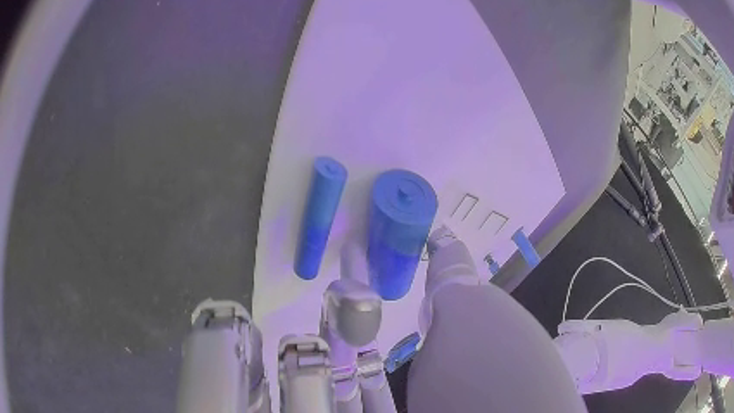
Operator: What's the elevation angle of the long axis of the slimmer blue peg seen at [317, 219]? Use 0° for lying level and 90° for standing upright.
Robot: 2°
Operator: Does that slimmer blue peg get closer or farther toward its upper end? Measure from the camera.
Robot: closer
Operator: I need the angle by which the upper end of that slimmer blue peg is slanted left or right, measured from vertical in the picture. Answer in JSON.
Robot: {"direction": "right", "degrees": 14}
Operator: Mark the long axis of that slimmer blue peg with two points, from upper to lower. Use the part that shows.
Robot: [334, 159] and [304, 279]
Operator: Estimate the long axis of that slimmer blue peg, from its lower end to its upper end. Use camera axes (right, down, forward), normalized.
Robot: (0.37, -0.78, -0.50)
